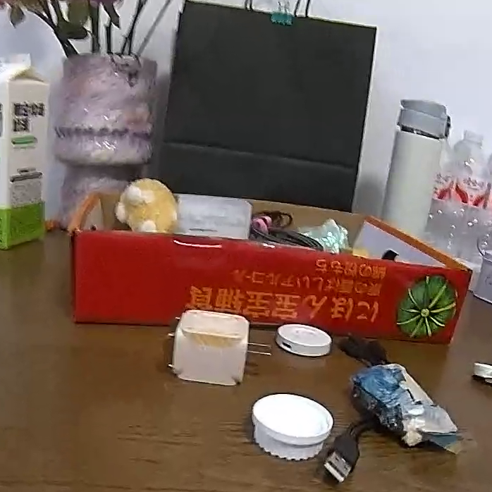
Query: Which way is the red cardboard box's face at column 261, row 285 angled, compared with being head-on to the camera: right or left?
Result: Right
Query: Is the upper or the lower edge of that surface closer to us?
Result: The upper edge
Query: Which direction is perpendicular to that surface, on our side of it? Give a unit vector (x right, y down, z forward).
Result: x=0.18, y=0.30, z=-0.94
